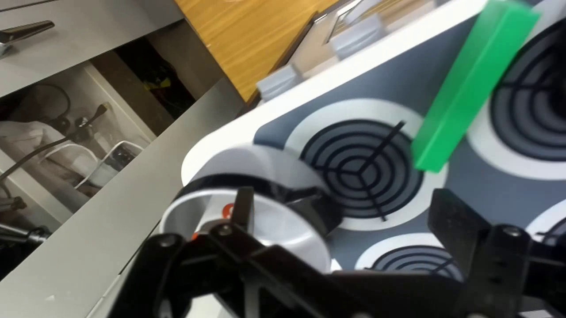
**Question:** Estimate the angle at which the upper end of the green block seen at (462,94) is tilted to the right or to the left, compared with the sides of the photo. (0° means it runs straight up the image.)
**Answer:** To the right by 28 deg

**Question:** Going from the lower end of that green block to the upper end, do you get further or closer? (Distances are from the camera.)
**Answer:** Closer

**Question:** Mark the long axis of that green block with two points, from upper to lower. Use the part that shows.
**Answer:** (512,0) and (421,171)

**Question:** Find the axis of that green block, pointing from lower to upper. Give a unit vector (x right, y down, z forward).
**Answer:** x=0.18, y=-0.82, z=-0.55

